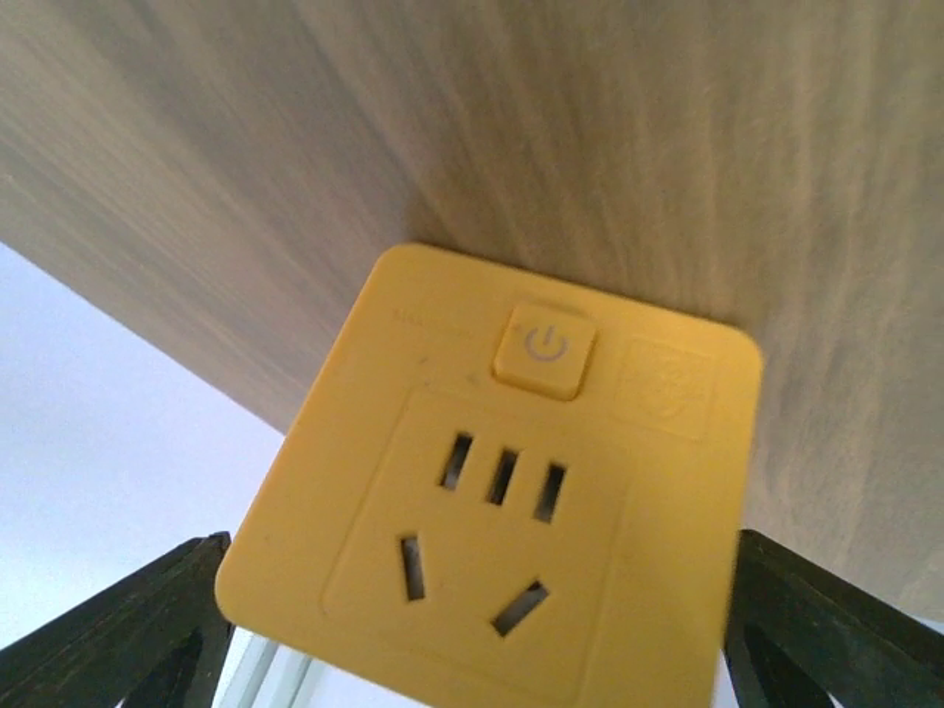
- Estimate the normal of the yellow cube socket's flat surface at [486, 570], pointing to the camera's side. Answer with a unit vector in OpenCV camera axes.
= (-0.04, -0.42, -0.91)
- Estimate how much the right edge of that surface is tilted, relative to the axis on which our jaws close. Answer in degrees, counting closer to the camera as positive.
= 1
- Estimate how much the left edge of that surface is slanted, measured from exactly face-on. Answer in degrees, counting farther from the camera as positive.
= 1
